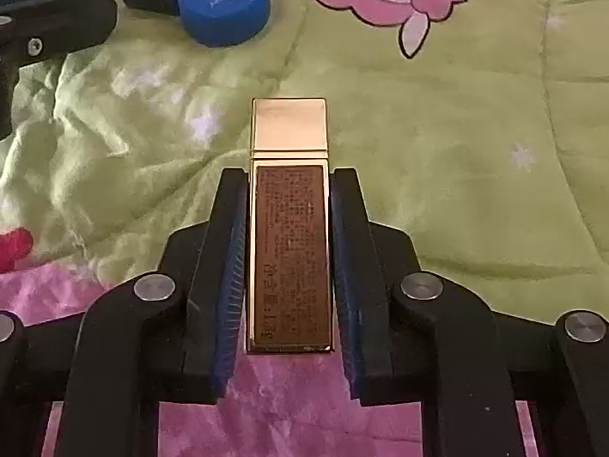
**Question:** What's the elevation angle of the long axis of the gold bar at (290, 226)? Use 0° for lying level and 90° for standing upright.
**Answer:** 2°

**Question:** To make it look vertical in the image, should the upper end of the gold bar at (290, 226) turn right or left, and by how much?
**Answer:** 0°

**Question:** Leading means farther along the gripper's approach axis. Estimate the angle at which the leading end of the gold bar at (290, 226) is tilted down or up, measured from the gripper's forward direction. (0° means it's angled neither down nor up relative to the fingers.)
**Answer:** up by 35°

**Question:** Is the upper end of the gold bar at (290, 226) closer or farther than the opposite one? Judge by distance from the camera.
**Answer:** farther

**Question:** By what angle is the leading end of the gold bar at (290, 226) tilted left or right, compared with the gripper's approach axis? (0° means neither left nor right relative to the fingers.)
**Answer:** 0°

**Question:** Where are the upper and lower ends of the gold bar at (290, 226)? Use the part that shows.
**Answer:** (289, 99) and (290, 353)

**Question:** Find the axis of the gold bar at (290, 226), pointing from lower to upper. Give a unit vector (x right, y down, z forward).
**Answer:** x=-0.02, y=-0.94, z=0.35

